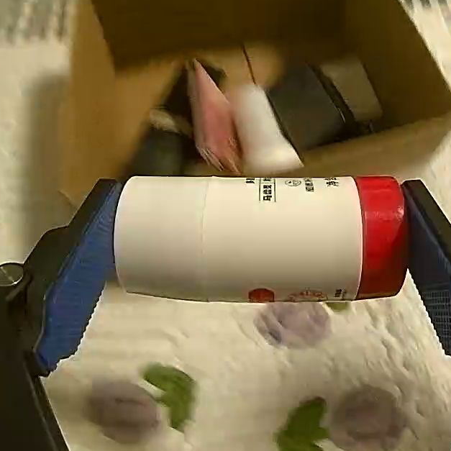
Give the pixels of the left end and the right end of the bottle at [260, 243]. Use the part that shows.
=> [113, 233] and [407, 239]
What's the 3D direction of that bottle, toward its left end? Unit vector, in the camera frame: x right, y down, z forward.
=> x=-1.00, y=-0.04, z=0.09
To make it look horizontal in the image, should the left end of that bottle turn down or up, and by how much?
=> Turn it down by 1°.
